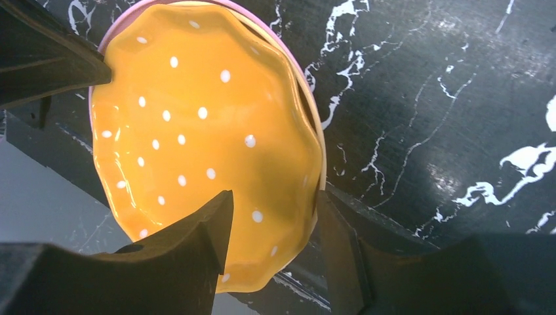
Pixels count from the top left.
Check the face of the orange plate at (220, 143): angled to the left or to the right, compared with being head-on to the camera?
left
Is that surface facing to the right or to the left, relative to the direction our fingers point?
left
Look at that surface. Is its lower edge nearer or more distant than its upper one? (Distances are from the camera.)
more distant
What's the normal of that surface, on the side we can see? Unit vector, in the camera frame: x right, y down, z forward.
x=-0.44, y=0.22, z=-0.87
